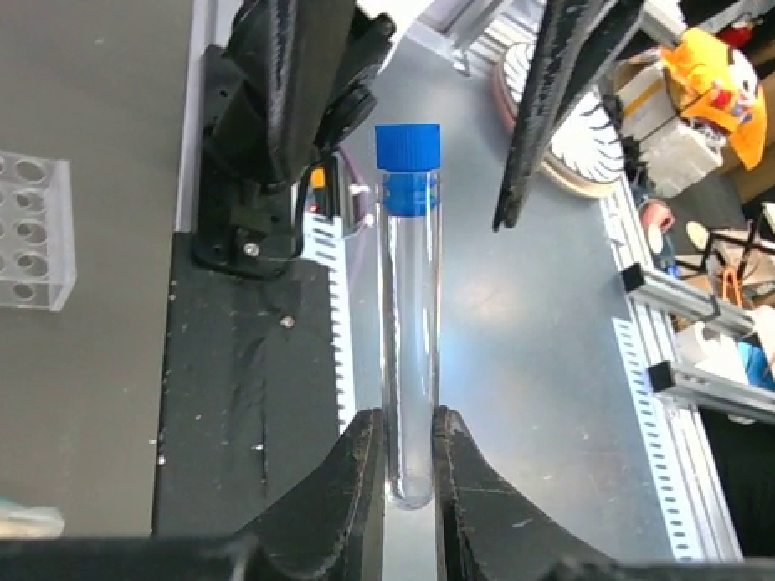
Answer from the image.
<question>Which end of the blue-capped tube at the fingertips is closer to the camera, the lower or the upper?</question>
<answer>the upper end</answer>
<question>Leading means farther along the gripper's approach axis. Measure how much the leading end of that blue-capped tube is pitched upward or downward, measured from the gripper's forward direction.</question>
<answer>upward by 60 deg</answer>
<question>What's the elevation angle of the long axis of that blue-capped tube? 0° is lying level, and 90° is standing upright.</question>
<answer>37 deg</answer>
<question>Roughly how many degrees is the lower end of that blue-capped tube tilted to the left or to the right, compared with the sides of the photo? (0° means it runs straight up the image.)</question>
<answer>to the right by 1 deg</answer>
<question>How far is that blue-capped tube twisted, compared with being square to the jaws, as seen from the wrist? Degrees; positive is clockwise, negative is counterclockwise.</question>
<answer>-1</answer>
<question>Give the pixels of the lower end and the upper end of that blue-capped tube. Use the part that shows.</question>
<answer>x=413, y=508 and x=406, y=124</answer>
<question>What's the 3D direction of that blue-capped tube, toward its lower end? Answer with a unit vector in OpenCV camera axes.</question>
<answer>x=0.03, y=0.97, z=0.26</answer>
